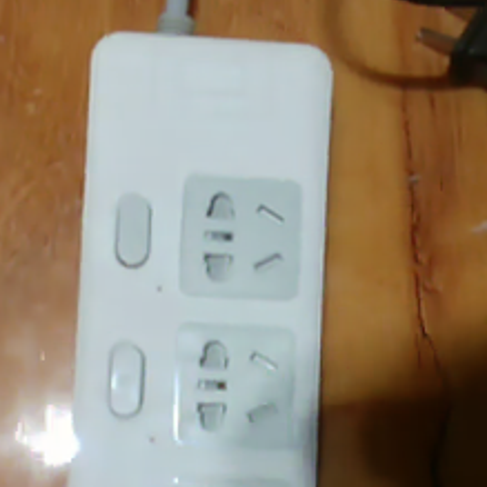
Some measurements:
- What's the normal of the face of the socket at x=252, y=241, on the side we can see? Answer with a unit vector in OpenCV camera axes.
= (0.05, -0.17, -0.98)
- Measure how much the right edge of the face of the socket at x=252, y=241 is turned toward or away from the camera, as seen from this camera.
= Away from the camera by 4°.
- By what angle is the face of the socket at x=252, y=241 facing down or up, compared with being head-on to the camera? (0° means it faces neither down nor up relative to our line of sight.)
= Up by 10°.
